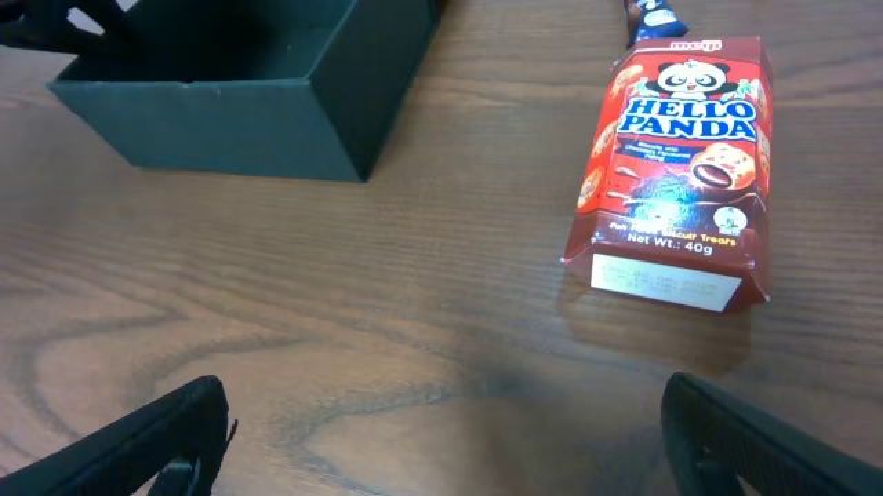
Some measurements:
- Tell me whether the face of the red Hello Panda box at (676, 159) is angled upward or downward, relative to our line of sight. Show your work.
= Normal (right, down, forward): x=-0.25, y=-0.56, z=-0.79
Result: up
